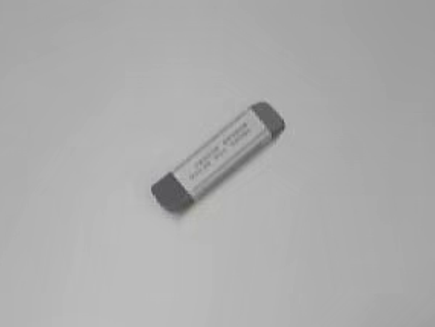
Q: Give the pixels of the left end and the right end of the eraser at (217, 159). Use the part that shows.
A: (160, 204) and (276, 112)
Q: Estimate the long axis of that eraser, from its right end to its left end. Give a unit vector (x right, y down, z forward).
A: [-0.79, 0.60, -0.09]
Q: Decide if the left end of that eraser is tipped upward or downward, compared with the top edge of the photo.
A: downward
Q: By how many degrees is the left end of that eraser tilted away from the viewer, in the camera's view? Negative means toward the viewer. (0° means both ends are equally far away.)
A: -5
